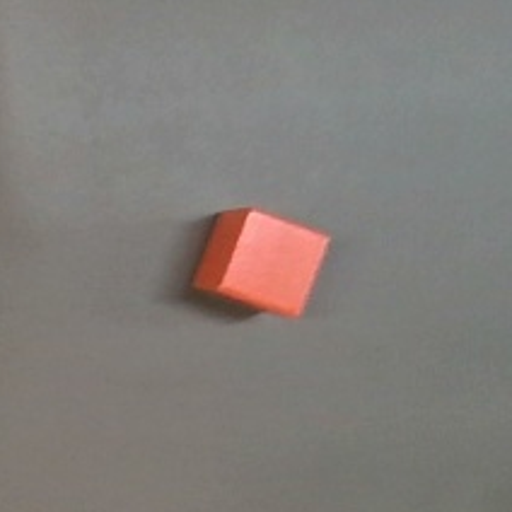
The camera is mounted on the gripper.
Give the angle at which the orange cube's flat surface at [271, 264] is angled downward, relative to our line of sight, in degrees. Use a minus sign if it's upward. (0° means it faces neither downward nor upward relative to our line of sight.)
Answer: -1
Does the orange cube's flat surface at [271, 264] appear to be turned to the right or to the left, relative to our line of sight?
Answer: right
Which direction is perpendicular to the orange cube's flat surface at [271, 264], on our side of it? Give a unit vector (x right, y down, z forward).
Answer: [0.39, -0.02, -0.92]
